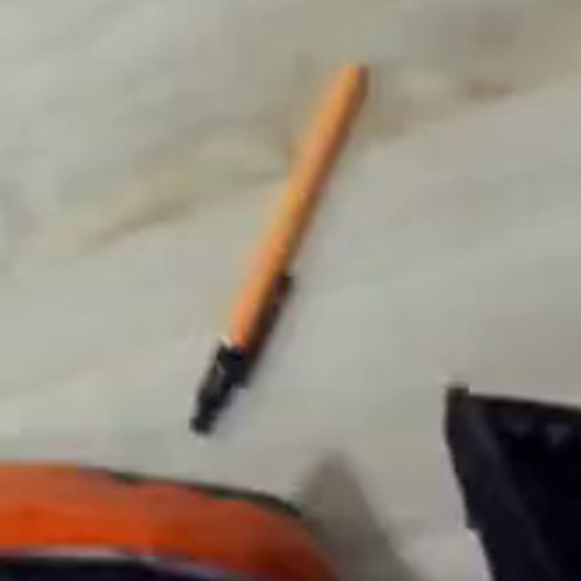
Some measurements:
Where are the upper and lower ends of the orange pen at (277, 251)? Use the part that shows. (354, 65) and (203, 434)
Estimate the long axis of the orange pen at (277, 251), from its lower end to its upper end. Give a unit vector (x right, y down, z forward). (0.37, -0.91, 0.19)
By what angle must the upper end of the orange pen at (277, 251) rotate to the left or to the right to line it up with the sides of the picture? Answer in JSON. {"turn": "left", "degrees": 22}
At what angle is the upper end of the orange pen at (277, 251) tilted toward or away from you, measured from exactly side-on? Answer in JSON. {"direction": "away", "degrees": 13}
